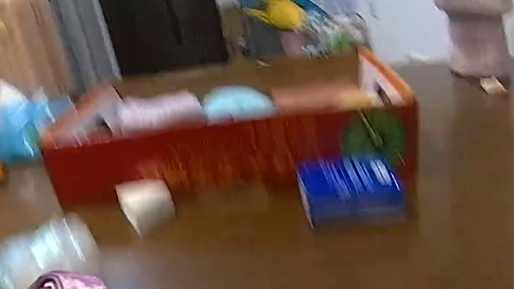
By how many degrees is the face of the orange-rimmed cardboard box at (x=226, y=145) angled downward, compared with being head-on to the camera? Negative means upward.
22
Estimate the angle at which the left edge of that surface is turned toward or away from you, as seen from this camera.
4 degrees away from me.
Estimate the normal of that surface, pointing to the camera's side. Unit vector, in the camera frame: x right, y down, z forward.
[-0.02, 0.38, -0.93]
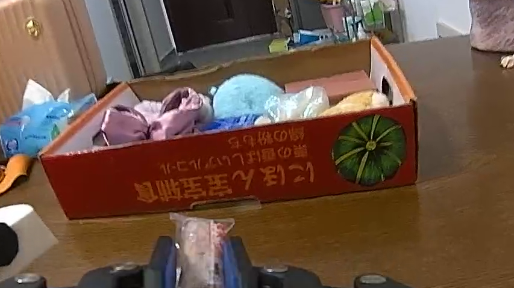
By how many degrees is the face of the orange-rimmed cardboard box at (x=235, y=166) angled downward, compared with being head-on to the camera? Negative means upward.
31
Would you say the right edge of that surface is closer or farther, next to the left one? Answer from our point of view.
Closer.
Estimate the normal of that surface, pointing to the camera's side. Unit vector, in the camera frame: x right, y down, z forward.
[-0.10, 0.46, -0.88]
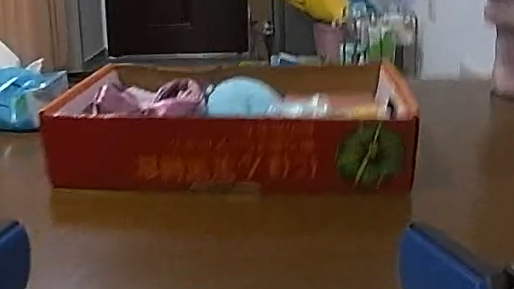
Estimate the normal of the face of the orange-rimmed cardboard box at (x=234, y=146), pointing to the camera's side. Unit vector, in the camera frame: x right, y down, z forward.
[-0.07, 0.36, -0.93]
